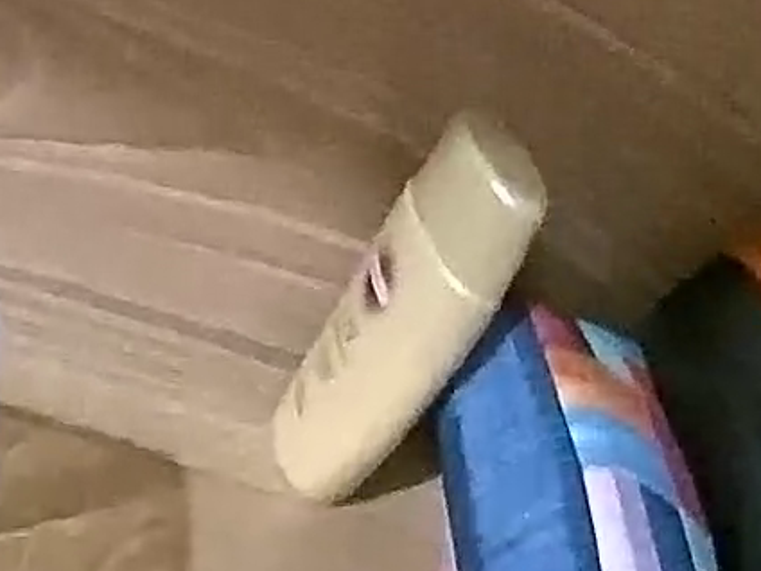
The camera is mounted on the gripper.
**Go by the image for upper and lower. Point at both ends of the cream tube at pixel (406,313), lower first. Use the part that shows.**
(289,487) and (509,132)

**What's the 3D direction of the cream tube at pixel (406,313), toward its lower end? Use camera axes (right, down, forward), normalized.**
(-0.49, 0.73, 0.48)

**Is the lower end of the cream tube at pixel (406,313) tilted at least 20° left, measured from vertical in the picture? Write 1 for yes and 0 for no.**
1

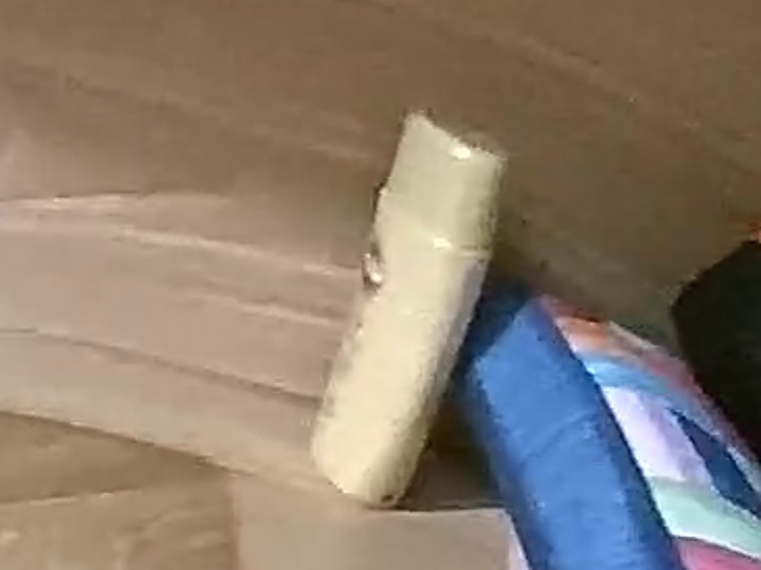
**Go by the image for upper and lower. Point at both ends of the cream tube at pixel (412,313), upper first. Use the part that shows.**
(462,130) and (352,495)

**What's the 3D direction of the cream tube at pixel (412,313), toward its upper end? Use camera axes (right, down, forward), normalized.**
(0.31, -0.89, -0.32)

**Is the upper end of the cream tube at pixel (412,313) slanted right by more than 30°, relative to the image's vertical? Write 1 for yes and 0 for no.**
0

